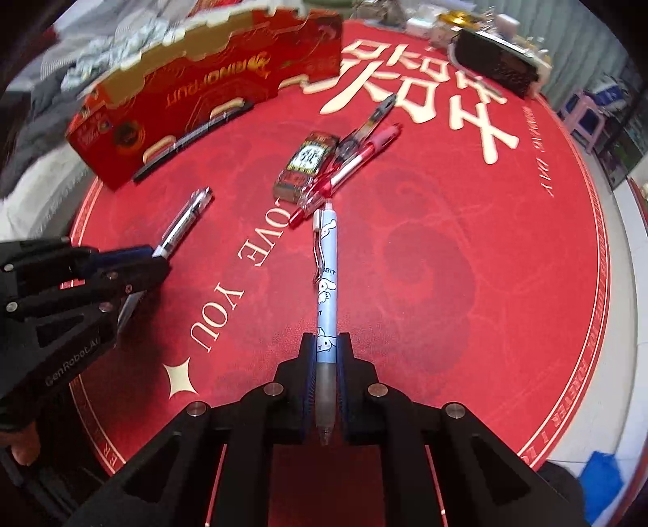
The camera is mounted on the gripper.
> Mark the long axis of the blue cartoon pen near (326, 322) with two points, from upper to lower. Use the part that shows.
(325, 200) and (327, 444)
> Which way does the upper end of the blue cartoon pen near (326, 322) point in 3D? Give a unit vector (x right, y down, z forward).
(0.00, -0.88, 0.47)
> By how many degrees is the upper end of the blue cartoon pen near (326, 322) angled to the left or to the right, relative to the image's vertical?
0°.
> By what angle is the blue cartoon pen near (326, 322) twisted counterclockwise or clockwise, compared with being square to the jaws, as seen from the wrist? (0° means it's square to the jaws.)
Counterclockwise by 1°.
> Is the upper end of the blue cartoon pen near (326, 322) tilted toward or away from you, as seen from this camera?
Away from me.
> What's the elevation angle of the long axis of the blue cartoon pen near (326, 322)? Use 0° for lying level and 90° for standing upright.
5°.
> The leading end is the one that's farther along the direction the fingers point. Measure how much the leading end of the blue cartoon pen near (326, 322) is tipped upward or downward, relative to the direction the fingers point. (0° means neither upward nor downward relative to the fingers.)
Upward by 50°.
